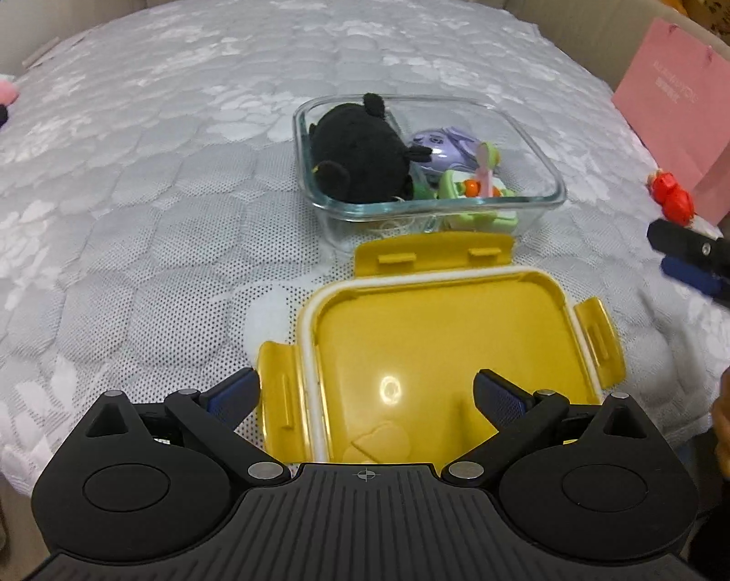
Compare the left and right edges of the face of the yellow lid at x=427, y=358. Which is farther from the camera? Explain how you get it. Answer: Normal (right, down, forward): [0.09, -0.51, -0.86]
Result: Right.
